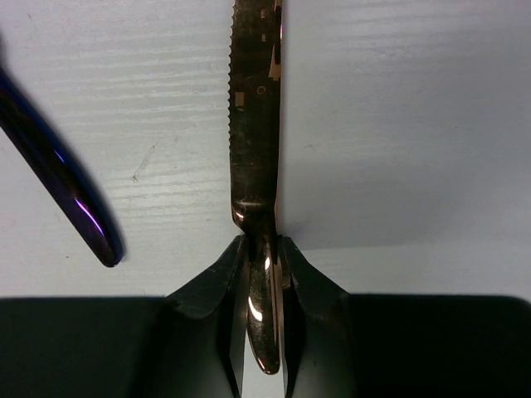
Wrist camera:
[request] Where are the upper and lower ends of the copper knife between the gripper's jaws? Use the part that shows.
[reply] [250, 0] and [264, 374]
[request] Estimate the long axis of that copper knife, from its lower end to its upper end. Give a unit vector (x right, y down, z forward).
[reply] (-0.02, -0.90, -0.43)
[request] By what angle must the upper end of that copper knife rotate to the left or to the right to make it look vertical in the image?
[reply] turn it right by 2°
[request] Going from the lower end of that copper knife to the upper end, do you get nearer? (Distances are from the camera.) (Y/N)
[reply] Y
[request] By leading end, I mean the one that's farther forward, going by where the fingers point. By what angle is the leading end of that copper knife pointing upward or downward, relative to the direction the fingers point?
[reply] up by 66°
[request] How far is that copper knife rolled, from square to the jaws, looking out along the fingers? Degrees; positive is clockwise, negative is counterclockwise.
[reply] -1
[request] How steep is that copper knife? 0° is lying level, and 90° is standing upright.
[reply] 2°
